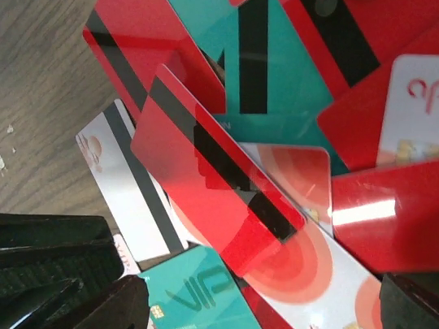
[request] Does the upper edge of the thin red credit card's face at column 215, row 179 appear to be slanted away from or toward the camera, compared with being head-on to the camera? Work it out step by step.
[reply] Normal (right, down, forward): [-0.65, 0.33, -0.68]
Result: Toward the camera.
